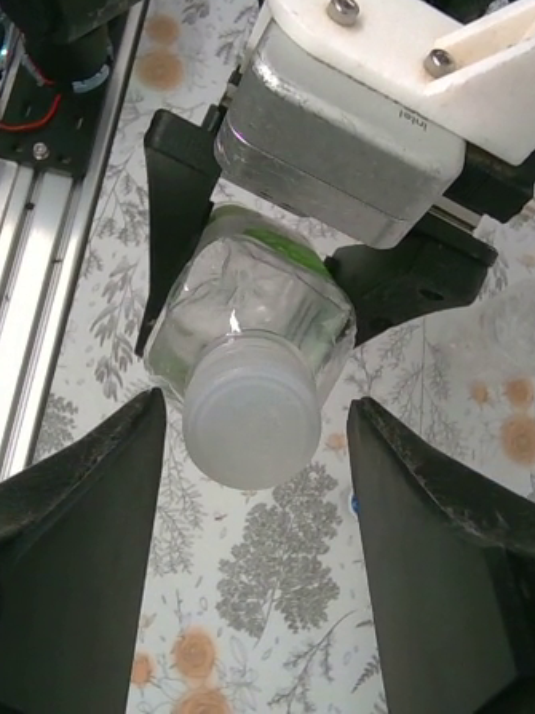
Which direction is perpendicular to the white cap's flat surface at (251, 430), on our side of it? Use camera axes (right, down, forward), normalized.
(0.05, 0.42, -0.91)
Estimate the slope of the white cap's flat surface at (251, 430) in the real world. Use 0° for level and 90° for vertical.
37°
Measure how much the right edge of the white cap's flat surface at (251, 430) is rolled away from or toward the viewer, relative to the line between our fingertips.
away from the viewer by 3°
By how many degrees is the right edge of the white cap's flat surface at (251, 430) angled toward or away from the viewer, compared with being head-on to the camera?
away from the viewer by 2°
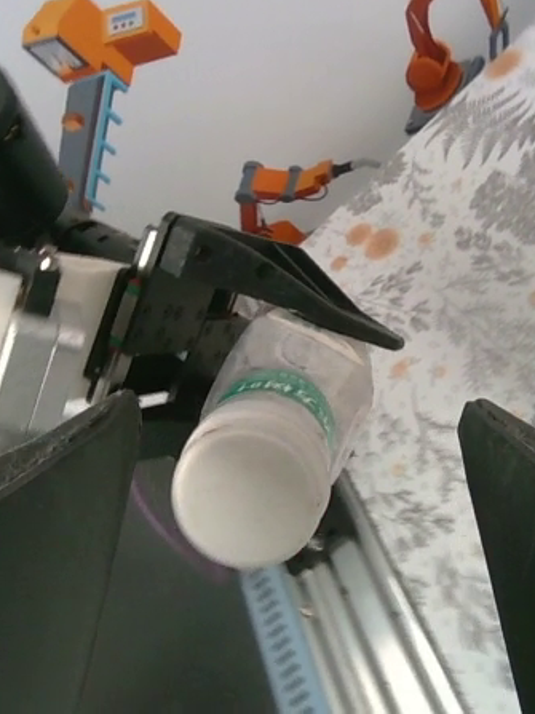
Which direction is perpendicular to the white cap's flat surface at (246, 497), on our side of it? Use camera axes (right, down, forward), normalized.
(-0.04, 0.10, -0.99)
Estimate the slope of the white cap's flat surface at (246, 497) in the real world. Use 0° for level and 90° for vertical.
54°
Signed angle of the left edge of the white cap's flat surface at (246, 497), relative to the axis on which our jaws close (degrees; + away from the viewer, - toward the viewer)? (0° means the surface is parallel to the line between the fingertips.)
-1
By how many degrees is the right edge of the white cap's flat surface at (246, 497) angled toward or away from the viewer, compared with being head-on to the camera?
toward the viewer by 4°
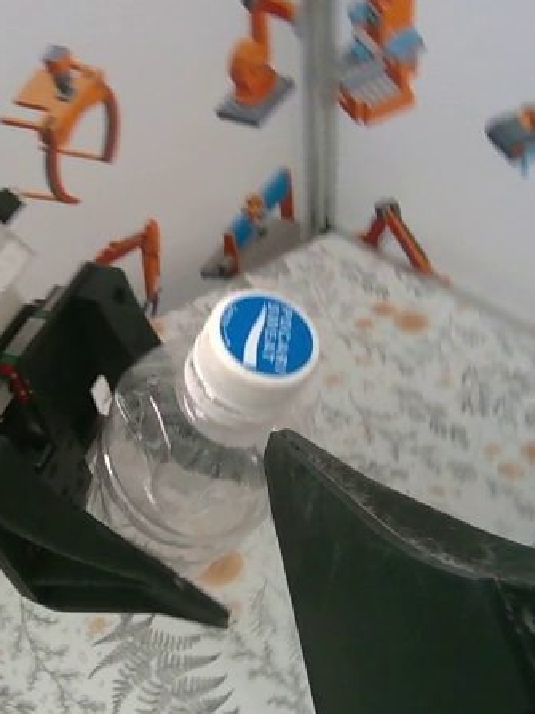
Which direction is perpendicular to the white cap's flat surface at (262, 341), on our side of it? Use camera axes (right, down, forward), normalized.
(0.30, -0.42, -0.86)
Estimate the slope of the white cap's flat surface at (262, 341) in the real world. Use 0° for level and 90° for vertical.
30°
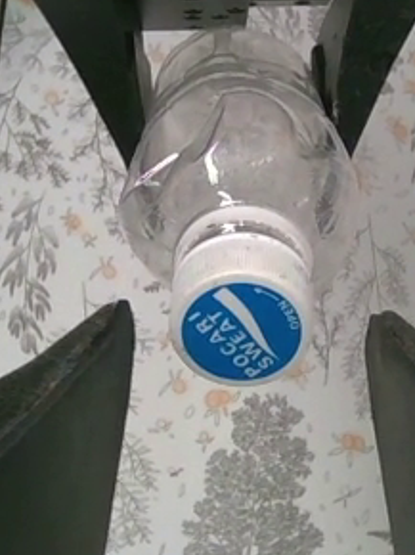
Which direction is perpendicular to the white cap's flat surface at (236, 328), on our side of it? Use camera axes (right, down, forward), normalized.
(-0.04, 0.53, -0.85)
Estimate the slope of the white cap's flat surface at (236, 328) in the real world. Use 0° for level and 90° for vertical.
52°
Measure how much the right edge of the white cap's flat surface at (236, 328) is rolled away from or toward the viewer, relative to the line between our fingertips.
away from the viewer by 1°
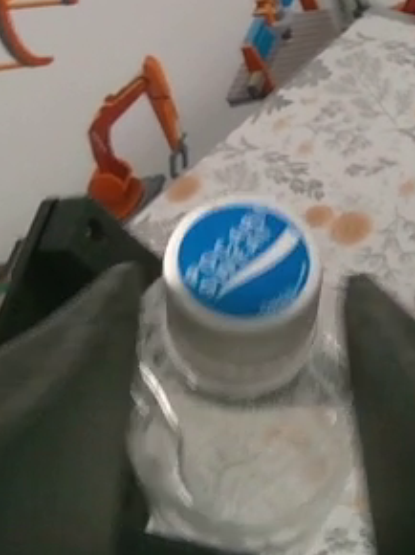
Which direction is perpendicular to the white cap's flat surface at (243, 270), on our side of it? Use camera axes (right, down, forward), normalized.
(-0.02, -0.44, -0.90)
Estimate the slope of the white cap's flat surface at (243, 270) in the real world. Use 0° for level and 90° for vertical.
27°
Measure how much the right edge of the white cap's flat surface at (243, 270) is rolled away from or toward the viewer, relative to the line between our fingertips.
away from the viewer by 2°
